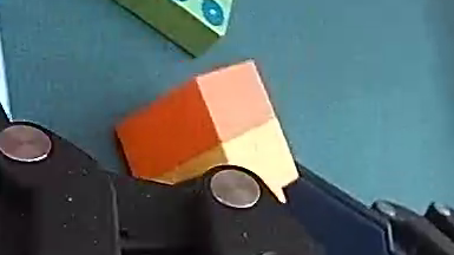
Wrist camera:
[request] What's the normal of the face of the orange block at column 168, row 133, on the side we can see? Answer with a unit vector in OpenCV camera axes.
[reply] x=-0.66, y=0.13, z=-0.74
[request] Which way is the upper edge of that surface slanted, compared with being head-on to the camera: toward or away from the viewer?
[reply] toward
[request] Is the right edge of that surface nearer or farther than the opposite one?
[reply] nearer
